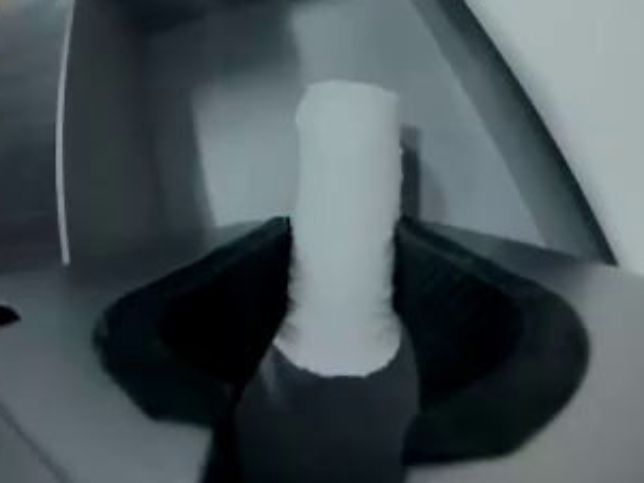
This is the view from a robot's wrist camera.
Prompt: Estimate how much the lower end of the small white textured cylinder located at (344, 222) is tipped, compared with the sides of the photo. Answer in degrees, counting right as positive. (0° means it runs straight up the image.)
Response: -2

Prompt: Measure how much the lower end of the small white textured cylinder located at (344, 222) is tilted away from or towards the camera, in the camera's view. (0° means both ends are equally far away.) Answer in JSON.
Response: {"direction": "away", "degrees": 4}

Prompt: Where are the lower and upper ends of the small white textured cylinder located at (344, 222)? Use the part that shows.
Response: (338, 375) and (350, 83)

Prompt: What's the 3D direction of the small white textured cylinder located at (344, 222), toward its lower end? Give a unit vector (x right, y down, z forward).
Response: (-0.05, 0.99, 0.11)

